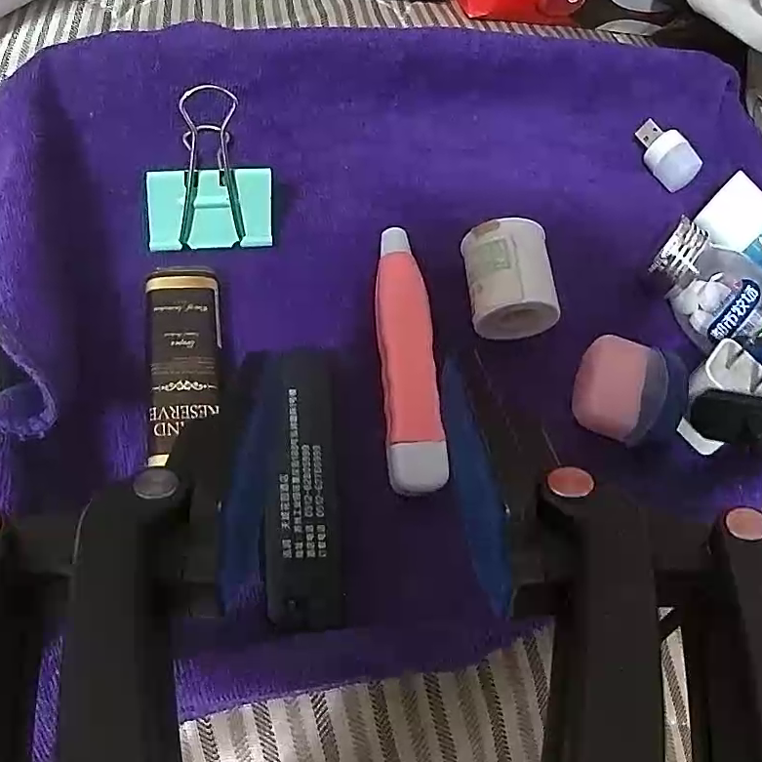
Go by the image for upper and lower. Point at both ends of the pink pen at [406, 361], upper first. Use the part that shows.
[391, 227] and [420, 494]
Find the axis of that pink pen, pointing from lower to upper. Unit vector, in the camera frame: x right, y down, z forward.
(-0.08, -0.93, 0.36)
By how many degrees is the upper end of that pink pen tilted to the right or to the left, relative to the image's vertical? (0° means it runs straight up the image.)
6° to the left.
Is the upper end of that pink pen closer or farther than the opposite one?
Farther.
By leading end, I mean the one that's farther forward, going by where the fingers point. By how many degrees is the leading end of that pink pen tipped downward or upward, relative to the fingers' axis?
37° upward.
